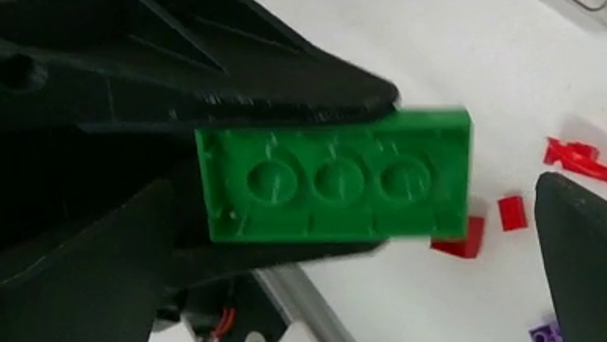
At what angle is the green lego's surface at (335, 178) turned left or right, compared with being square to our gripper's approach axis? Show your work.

Normal (right, down, forward): [-0.15, 0.41, -0.90]
Fingers: [0.06, -0.83, 0.56]
Result: 2° left

